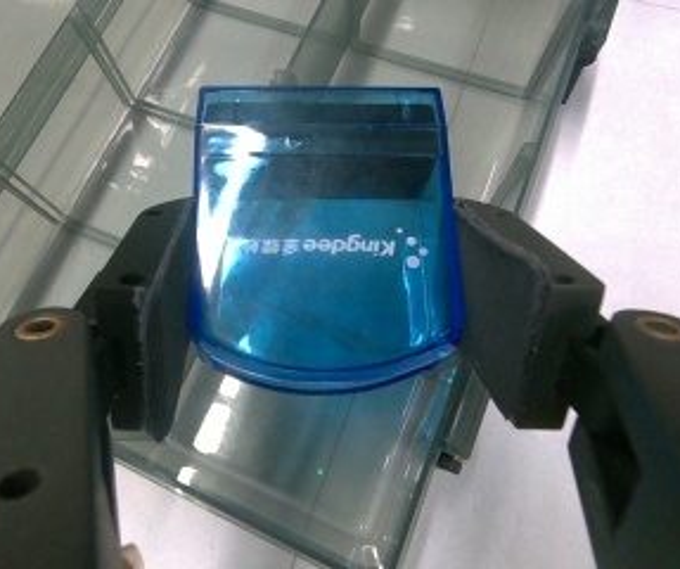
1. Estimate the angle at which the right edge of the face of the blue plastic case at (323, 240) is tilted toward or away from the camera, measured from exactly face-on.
away from the camera by 2°
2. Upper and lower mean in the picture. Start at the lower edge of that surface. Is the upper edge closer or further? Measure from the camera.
further
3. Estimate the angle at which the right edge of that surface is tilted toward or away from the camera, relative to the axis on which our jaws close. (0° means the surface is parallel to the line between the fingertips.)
toward the camera by 2°
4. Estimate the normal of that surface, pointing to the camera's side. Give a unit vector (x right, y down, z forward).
x=0.07, y=-0.20, z=-0.98
